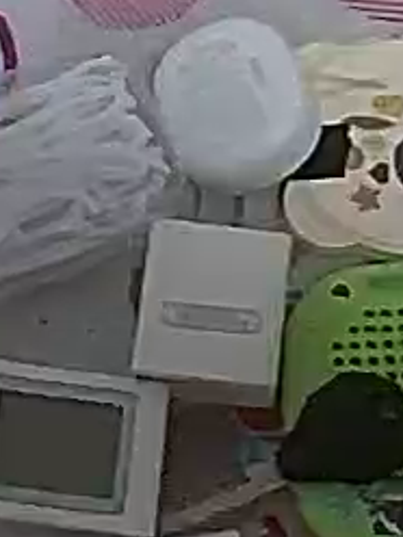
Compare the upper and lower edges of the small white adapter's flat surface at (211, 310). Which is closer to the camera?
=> lower
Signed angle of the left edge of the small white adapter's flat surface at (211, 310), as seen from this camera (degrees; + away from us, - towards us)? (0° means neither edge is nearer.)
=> 0
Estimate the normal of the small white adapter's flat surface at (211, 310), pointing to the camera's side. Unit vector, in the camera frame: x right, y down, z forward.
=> [0.00, -0.33, -0.94]
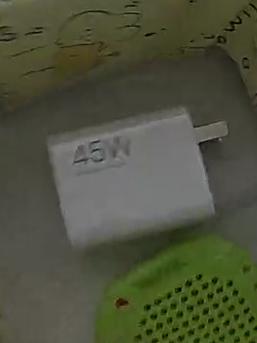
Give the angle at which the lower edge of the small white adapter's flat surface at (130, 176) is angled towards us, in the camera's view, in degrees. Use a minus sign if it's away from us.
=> 6
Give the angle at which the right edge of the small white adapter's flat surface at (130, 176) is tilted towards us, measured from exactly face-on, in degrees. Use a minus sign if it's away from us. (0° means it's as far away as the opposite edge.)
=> -3
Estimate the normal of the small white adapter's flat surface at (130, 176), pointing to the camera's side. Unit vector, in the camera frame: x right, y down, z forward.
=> [0.05, -0.11, -0.99]
